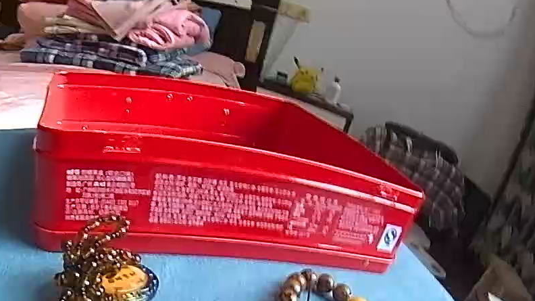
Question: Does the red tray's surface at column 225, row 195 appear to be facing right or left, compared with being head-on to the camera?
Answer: right

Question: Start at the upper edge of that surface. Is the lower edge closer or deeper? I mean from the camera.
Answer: deeper

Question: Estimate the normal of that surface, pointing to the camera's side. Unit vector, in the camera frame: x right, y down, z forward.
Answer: (0.38, 0.33, -0.87)

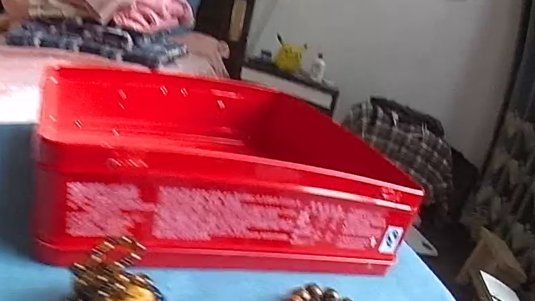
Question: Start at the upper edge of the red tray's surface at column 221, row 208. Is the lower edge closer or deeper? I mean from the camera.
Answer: deeper

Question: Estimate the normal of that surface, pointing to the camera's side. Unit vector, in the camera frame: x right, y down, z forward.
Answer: (0.41, 0.36, -0.84)

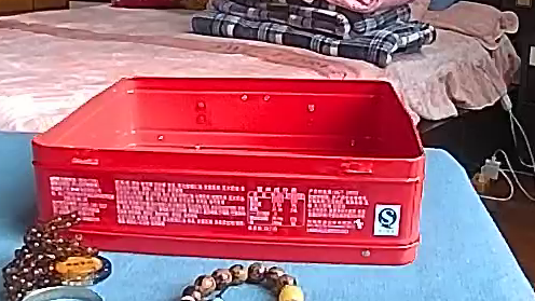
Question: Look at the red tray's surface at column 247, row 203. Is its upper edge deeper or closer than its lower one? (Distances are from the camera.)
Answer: closer

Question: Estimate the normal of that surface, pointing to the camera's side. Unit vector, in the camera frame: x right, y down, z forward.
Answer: (-0.08, 0.28, -0.96)

